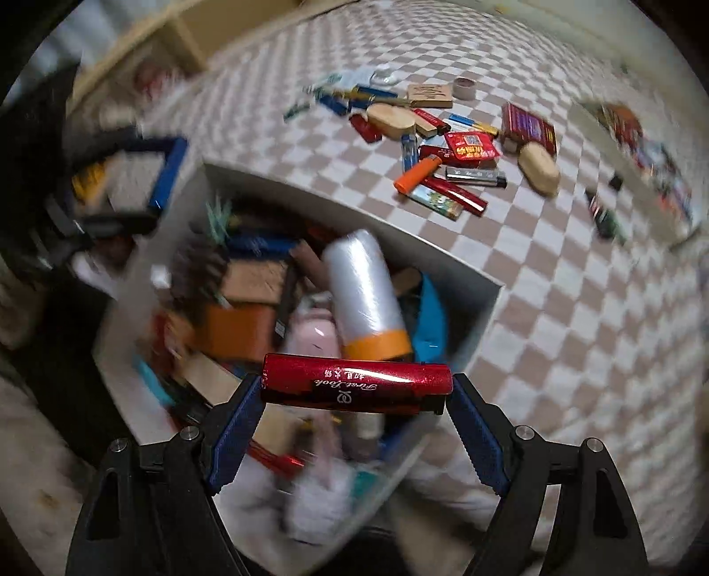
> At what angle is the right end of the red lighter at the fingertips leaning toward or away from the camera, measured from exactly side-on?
1° toward the camera
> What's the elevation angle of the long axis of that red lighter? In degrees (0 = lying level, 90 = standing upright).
7°
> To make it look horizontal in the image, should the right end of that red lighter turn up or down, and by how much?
Turn it 4° up
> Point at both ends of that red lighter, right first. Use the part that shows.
column 453, row 390 and column 260, row 377
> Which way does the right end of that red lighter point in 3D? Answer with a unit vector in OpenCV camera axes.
(1.00, 0.06, -0.05)
